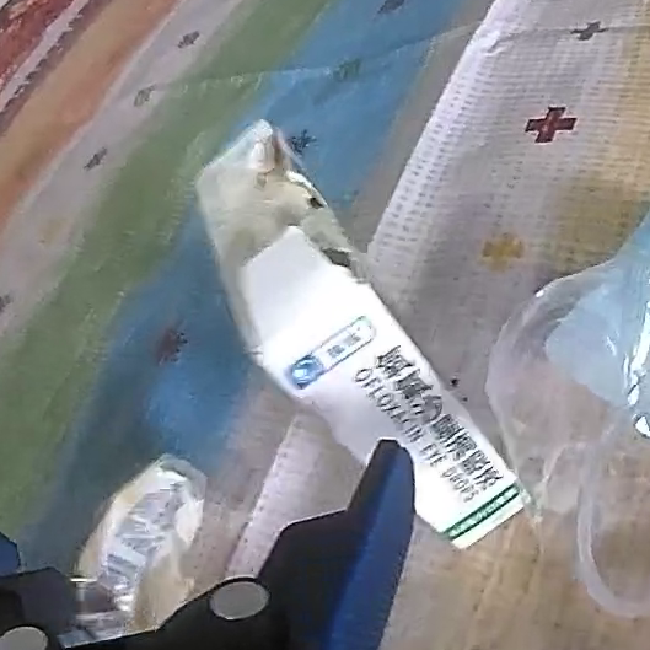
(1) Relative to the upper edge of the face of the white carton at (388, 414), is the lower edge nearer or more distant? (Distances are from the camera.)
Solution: more distant
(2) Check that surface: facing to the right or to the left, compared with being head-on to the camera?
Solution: right
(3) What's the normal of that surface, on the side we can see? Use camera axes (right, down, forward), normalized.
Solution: (0.33, 0.57, -0.75)
